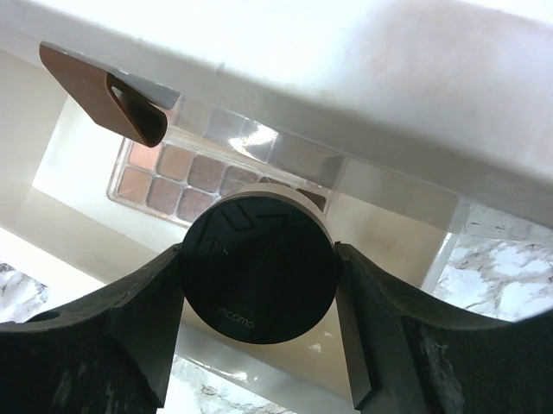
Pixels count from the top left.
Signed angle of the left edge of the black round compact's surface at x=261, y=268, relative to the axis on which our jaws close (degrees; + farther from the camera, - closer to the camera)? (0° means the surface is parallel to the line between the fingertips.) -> 5
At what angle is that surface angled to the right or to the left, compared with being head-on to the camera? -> To the left by 9°.
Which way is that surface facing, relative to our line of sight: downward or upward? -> Downward.
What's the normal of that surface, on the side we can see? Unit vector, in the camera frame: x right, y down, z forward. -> (-0.10, 0.14, -0.98)
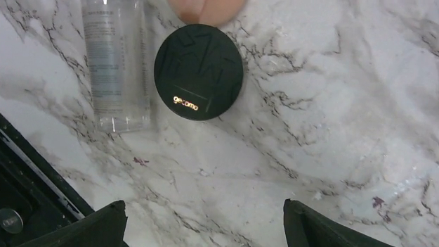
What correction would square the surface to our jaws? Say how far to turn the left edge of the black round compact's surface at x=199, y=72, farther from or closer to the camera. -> Turn it closer to the camera by 10°.
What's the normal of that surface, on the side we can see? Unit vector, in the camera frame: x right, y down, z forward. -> (-0.17, 0.15, -0.97)
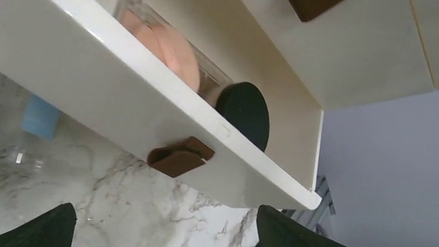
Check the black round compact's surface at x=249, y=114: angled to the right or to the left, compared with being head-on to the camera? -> To the right.
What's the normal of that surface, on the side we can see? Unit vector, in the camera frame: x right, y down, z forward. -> (0.76, -0.11, -0.64)
